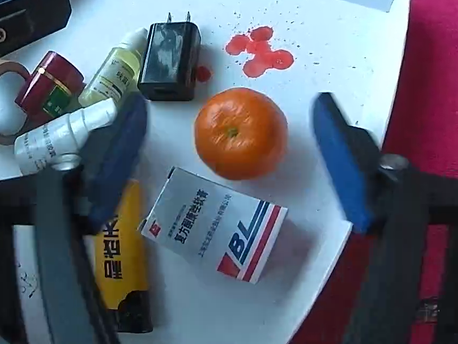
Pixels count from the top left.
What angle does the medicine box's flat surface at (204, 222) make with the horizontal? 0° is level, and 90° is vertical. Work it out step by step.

Normal (right, down, forward): [-0.13, -0.14, -0.98]
Up: [-0.15, -0.27, -0.95]
Result: 8°

